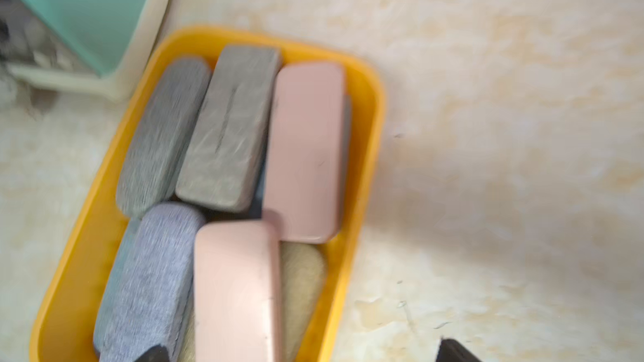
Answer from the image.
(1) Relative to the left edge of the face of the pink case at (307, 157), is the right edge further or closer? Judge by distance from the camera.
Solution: closer
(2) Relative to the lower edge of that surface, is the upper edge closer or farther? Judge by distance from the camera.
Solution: farther
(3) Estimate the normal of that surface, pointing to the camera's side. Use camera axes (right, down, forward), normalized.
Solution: x=-0.10, y=-0.29, z=-0.95
